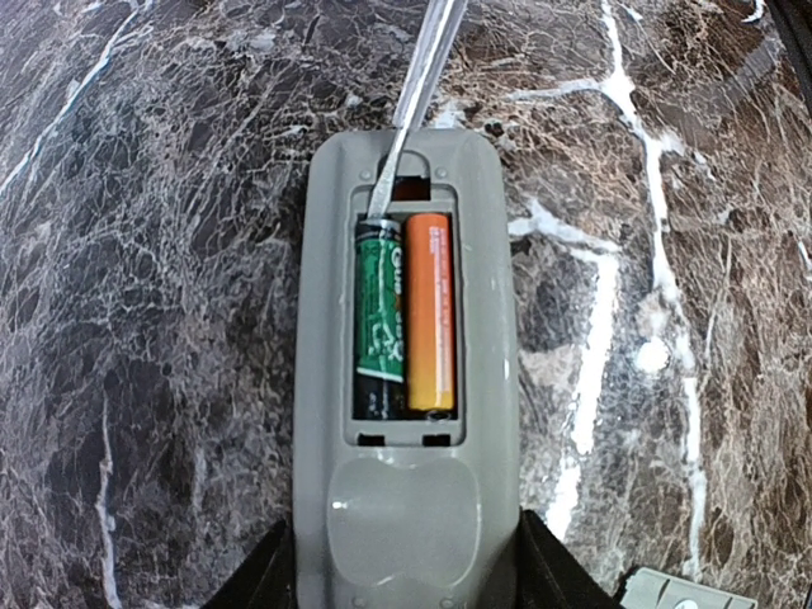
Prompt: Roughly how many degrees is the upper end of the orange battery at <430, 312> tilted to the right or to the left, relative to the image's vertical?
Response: 2 degrees left

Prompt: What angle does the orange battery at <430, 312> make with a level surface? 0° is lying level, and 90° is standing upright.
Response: 0 degrees

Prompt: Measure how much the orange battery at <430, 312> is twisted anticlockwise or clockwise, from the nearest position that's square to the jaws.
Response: 0 degrees

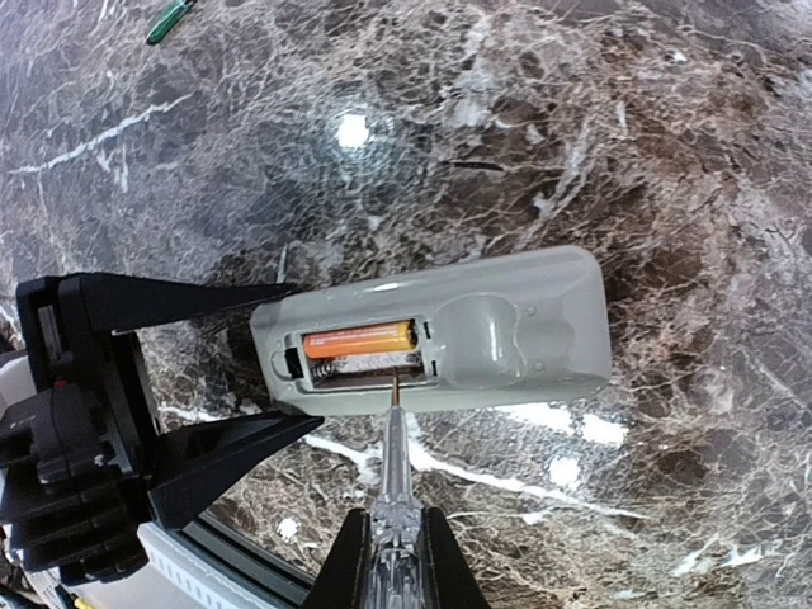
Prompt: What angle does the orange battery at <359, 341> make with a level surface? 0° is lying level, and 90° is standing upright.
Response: 4 degrees

